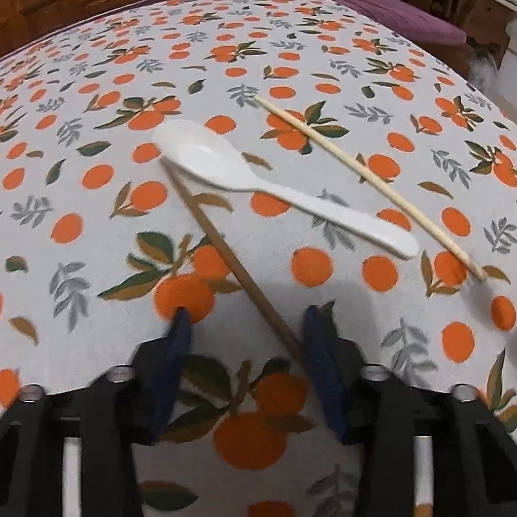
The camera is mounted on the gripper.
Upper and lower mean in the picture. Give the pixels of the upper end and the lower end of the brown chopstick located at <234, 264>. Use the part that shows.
<161, 159> and <309, 367>
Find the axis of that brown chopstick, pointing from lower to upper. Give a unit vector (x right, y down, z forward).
(-0.56, -0.73, 0.39)
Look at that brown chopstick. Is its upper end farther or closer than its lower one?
Farther.
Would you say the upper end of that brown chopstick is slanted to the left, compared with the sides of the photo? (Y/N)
Y
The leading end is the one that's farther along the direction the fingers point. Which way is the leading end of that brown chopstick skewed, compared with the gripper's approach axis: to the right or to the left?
To the left.
